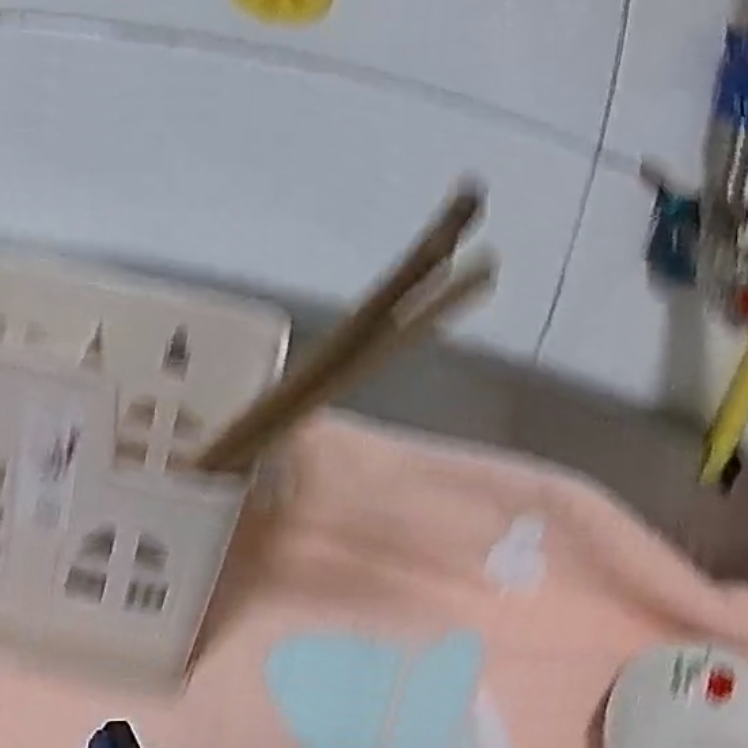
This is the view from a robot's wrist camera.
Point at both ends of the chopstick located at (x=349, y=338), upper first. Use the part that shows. (x=485, y=193) and (x=205, y=479)
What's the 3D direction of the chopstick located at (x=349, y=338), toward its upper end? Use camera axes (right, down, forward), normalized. [0.61, -0.54, -0.59]
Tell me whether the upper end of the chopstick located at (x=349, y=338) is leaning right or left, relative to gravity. right
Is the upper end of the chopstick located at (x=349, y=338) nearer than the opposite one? yes
